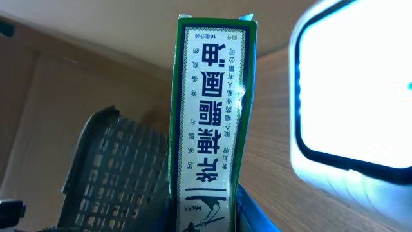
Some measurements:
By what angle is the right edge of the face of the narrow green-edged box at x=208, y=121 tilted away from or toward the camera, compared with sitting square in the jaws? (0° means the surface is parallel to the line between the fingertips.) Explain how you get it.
Normal (right, down, forward): x=0.01, y=0.03, z=-1.00
Line between the fingertips: x=1.00, y=0.01, z=0.00
Result: 0°
